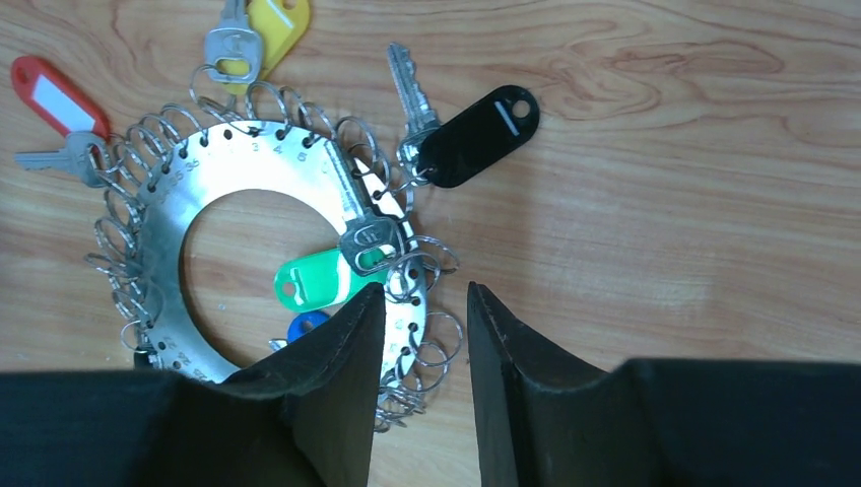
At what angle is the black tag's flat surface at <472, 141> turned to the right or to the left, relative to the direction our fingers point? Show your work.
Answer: Normal (right, down, forward): x=-0.10, y=0.23, z=-0.97
Fingers: x=0.00, y=-0.77, z=0.64
Result: left by 7°
